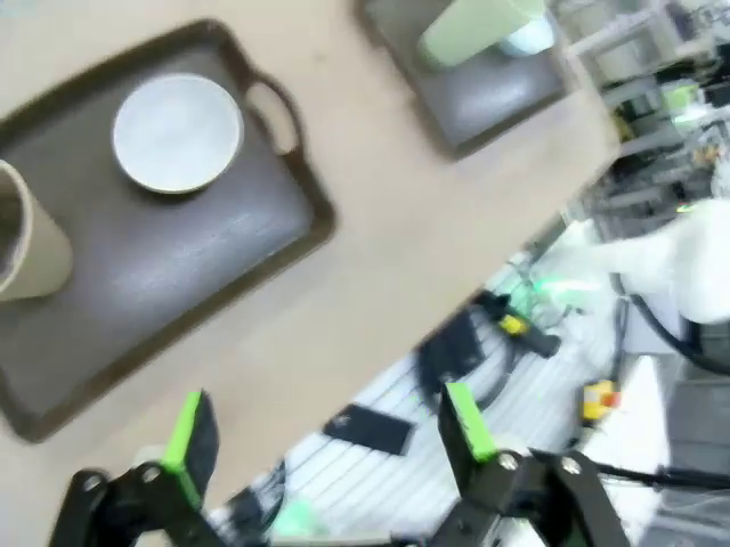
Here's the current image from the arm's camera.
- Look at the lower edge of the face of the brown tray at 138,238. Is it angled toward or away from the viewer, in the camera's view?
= toward the viewer
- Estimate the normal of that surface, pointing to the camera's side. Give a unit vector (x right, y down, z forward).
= [0.46, -0.09, -0.88]
